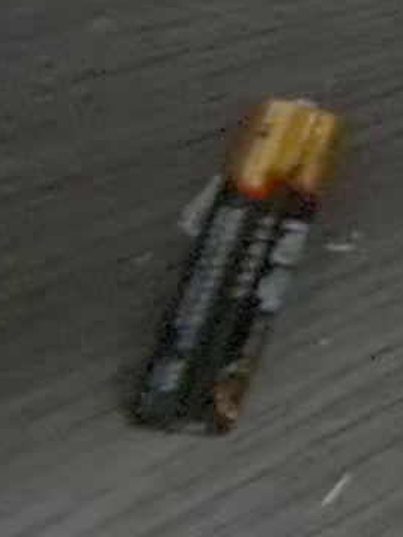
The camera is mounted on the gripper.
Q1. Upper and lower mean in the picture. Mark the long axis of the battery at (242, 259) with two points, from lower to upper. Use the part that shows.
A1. (178, 429) and (302, 100)

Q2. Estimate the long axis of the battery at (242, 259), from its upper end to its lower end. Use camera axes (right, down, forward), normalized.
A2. (-0.25, 0.96, -0.07)

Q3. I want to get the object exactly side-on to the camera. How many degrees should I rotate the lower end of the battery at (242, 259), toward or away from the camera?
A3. turn it 5 degrees away from the camera

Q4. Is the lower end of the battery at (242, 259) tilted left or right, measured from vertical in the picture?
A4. left

